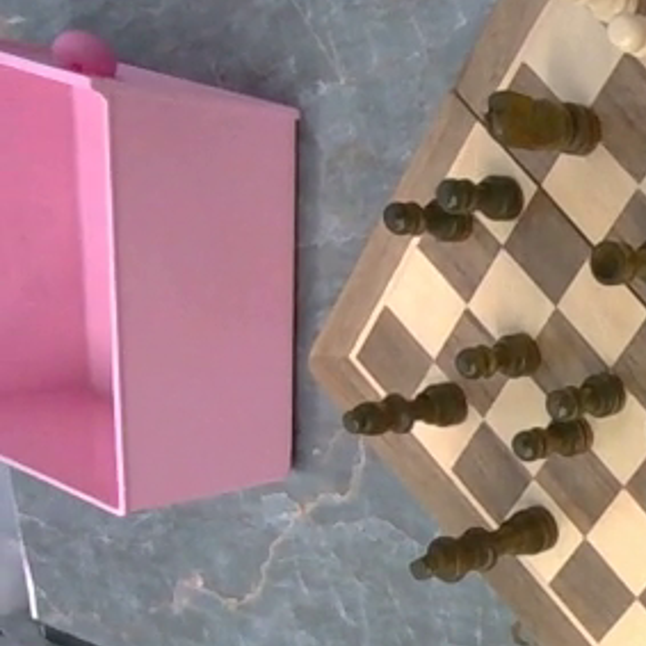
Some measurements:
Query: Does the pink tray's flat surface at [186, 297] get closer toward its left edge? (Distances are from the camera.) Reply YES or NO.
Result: YES
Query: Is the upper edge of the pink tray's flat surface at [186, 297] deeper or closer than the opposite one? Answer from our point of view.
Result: Closer.
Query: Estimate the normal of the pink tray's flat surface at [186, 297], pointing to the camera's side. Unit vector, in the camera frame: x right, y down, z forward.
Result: x=0.62, y=0.21, z=-0.75
